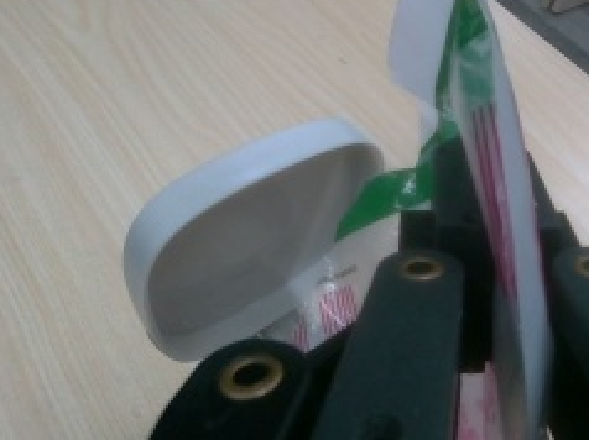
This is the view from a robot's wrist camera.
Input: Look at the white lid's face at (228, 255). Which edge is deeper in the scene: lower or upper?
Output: Lower.
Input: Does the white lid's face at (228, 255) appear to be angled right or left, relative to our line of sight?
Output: Right.
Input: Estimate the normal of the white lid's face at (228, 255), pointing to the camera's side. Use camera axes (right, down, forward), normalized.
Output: x=0.61, y=0.69, z=-0.39
